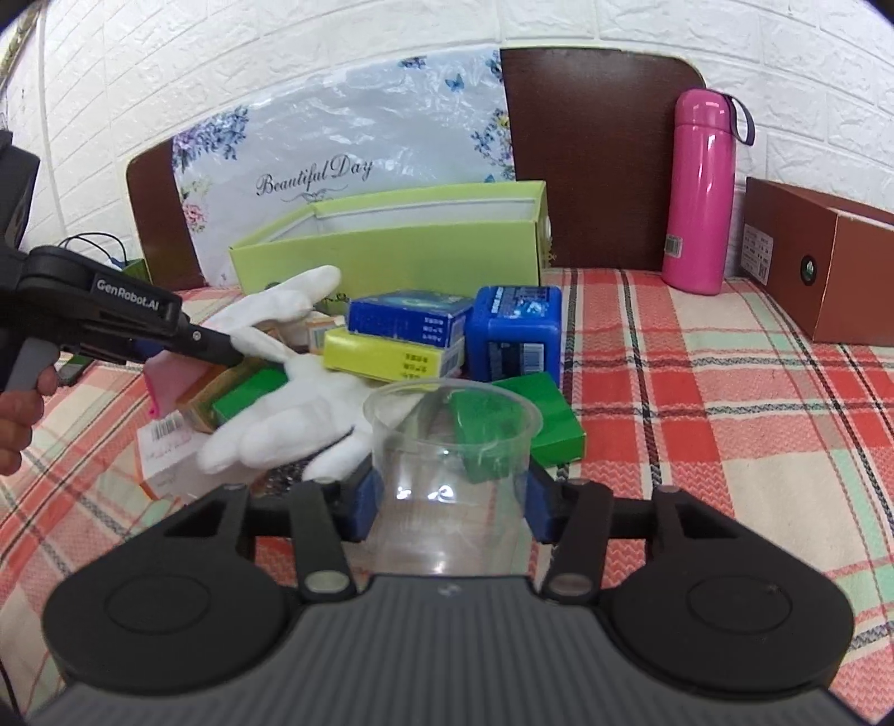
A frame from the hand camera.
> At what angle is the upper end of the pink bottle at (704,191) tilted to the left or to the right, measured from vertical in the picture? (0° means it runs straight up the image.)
Right by 6°.
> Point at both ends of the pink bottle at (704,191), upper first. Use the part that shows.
(709,90) and (688,292)
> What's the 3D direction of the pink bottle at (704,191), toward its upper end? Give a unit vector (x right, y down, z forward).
[0.05, -0.91, -0.41]
